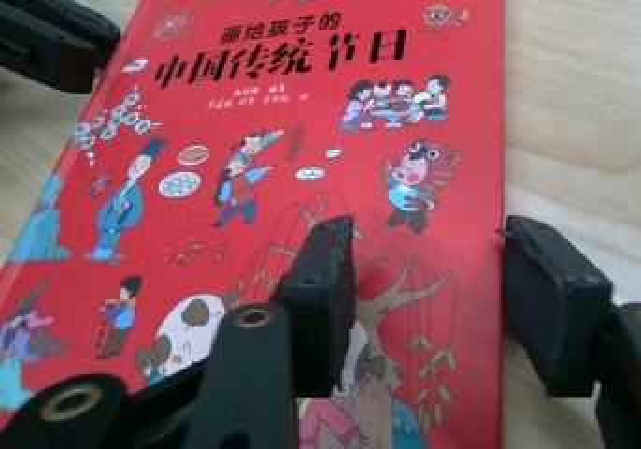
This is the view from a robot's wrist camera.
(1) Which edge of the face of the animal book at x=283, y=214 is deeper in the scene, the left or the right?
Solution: Left.
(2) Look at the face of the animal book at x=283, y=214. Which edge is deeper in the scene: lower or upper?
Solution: Upper.
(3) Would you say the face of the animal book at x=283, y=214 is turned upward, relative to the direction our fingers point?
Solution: Yes.
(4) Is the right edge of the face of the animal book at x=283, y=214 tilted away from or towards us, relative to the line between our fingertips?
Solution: Towards.
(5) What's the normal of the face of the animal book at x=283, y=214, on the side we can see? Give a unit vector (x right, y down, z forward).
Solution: (-0.37, -0.39, -0.84)
